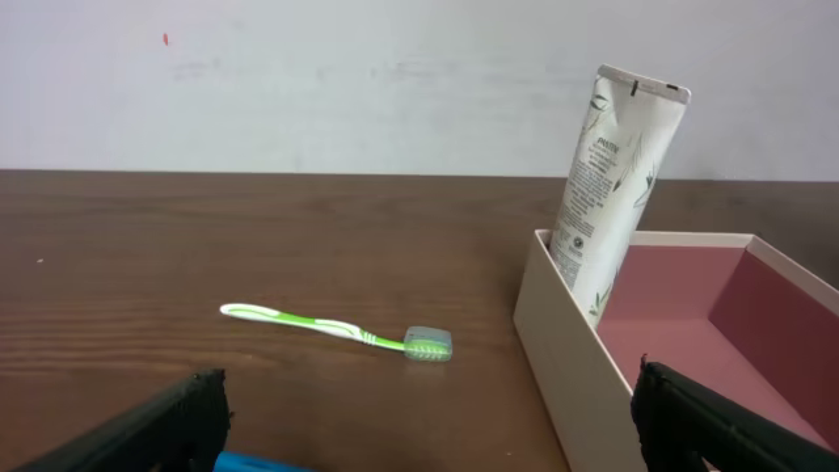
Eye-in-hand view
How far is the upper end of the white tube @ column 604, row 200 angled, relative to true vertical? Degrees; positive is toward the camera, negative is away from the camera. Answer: -9
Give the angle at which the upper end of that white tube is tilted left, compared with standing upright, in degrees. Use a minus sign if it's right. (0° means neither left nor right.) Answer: 2
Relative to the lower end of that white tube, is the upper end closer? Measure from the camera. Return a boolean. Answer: True
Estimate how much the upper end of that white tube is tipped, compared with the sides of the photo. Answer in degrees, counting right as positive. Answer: 16
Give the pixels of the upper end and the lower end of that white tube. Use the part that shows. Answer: column 642, row 70 and column 568, row 319
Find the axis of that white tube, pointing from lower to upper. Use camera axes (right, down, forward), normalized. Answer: [0.12, -0.92, -0.38]
